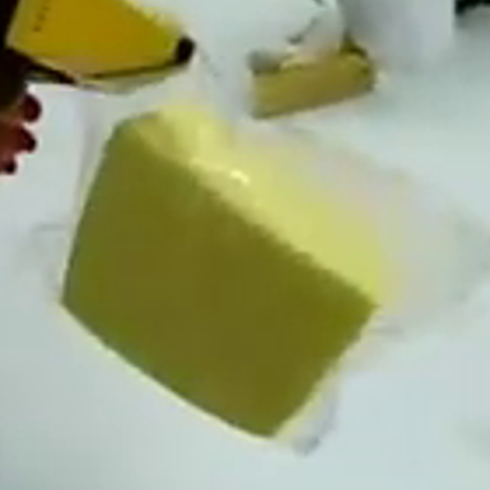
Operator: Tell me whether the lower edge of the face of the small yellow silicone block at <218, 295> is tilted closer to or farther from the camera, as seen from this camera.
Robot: farther
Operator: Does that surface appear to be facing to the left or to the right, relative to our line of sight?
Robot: left
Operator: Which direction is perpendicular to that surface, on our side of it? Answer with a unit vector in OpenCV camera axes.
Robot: (-0.39, 0.37, -0.84)
